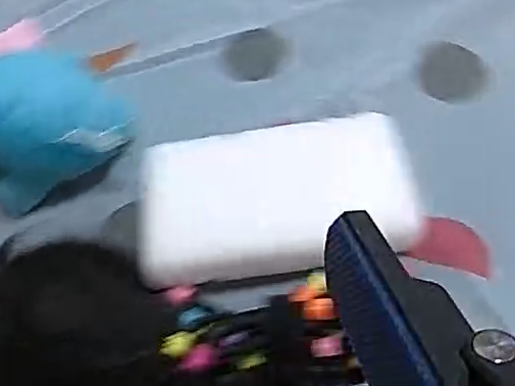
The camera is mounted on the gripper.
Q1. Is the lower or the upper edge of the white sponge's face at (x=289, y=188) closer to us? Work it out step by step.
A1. Normal (right, down, forward): x=0.01, y=-0.59, z=-0.81
Result: the lower edge

